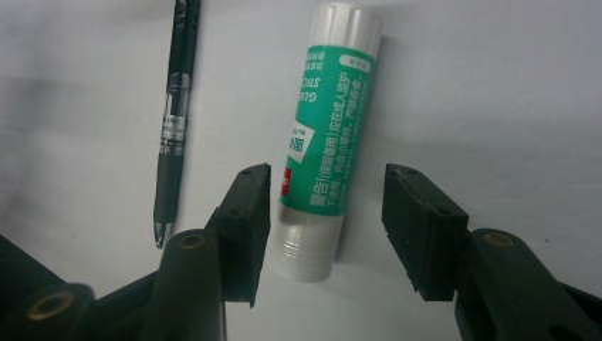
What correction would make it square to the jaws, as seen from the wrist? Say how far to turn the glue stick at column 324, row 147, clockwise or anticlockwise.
turn it anticlockwise by 12°

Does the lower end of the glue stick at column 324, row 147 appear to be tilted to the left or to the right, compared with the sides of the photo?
left

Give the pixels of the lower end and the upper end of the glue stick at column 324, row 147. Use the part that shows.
column 295, row 280 and column 355, row 5

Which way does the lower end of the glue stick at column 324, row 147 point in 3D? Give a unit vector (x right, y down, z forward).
x=-0.21, y=0.97, z=0.11

